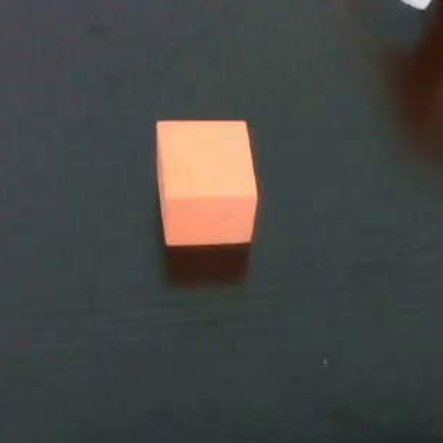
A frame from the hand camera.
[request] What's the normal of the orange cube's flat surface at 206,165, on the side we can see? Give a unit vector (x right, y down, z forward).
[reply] [0.03, -0.56, -0.83]
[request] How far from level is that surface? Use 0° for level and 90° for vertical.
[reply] 1 deg.
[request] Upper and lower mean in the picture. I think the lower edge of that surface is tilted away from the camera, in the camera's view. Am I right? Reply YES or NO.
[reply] NO
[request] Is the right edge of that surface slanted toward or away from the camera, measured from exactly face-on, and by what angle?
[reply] 1 deg away from the camera.
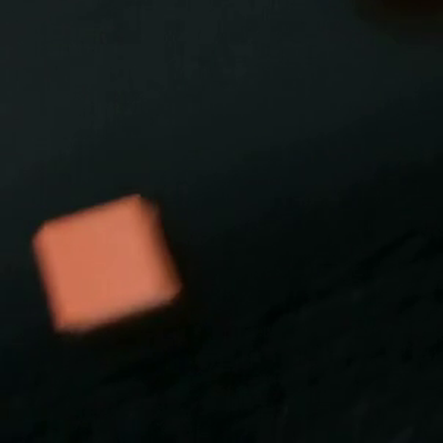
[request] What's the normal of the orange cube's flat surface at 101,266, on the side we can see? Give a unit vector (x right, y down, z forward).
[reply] [-0.13, -0.16, -0.98]
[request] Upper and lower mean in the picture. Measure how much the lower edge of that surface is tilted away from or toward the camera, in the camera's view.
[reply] 7 deg toward the camera.
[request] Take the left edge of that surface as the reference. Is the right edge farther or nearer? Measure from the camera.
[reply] Nearer.
